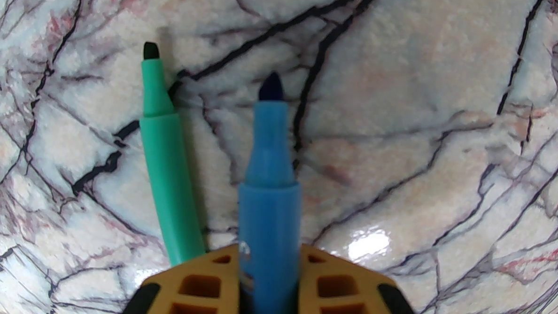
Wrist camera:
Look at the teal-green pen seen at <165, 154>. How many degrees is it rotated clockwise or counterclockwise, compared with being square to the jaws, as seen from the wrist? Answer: counterclockwise by 9°
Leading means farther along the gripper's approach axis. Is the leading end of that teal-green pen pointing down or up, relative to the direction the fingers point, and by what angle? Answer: up by 59°
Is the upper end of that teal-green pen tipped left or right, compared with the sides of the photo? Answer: left
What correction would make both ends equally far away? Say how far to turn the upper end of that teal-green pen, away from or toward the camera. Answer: turn it away from the camera by 9°
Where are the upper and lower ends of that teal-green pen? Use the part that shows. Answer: <149, 42> and <190, 262>
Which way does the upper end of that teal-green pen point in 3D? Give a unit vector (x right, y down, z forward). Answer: (-0.15, -0.97, -0.19)
